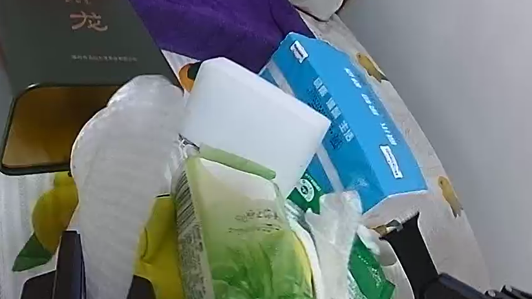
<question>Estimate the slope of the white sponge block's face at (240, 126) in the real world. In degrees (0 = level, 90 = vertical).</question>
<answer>69°</answer>
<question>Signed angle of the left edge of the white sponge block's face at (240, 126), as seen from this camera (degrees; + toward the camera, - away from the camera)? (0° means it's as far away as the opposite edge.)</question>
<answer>-5</answer>
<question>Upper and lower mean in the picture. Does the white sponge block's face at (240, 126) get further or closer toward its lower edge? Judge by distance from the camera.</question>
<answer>Further</answer>
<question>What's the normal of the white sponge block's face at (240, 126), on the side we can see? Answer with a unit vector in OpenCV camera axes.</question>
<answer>[-0.03, 0.25, -0.97]</answer>
